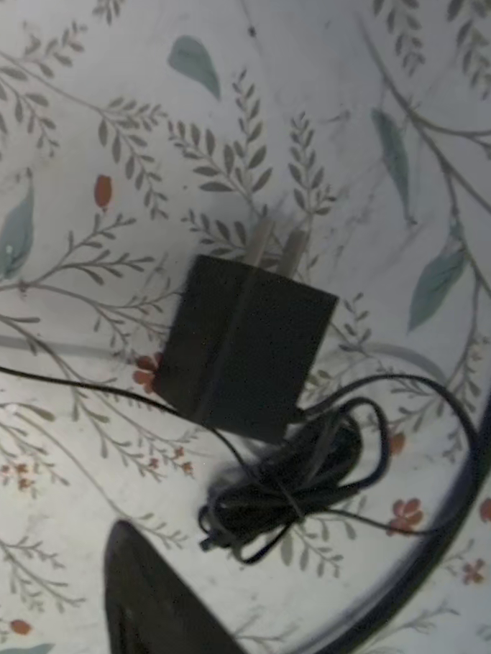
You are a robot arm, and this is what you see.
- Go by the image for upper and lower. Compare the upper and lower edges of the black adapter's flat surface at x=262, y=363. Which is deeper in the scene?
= lower
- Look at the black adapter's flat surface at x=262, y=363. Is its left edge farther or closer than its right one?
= closer
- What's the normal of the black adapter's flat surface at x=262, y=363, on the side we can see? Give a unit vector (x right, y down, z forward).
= [0.58, 0.26, -0.78]
